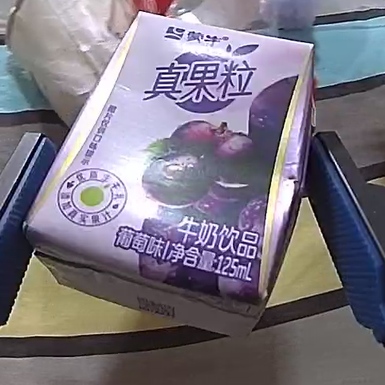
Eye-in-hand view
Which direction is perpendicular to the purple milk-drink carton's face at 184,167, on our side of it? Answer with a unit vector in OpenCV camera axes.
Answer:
[0.02, -0.44, -0.90]
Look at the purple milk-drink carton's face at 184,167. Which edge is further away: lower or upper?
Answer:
Upper.
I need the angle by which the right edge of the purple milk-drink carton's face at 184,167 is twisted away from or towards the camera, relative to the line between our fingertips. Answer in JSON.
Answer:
{"direction": "towards", "degrees": 1}
